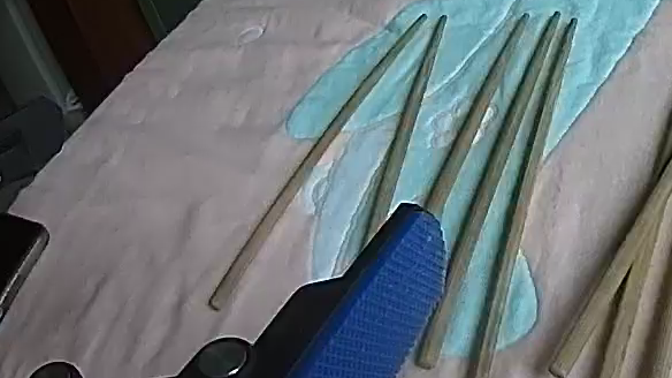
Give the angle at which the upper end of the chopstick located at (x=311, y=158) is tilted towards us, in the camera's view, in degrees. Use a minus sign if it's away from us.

-28

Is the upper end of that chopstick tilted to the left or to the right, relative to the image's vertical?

Right

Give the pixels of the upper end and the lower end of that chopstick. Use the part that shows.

(x=423, y=13) and (x=211, y=308)

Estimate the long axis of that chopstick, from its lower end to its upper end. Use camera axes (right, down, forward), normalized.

x=0.52, y=-0.73, z=0.44

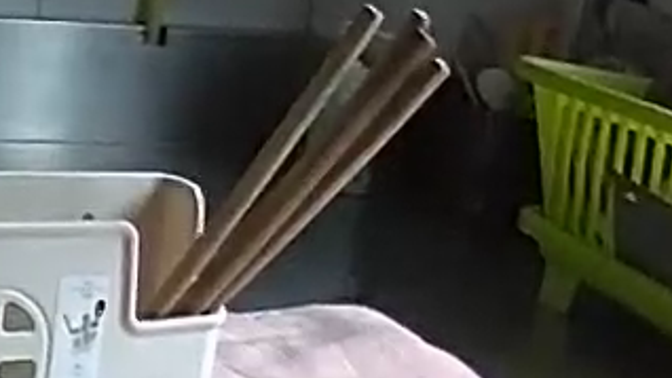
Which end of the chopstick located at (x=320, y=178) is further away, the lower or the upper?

Lower

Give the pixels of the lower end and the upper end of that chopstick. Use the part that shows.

(x=192, y=317) and (x=442, y=37)

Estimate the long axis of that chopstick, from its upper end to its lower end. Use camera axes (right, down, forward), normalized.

x=-0.68, y=0.71, z=0.18

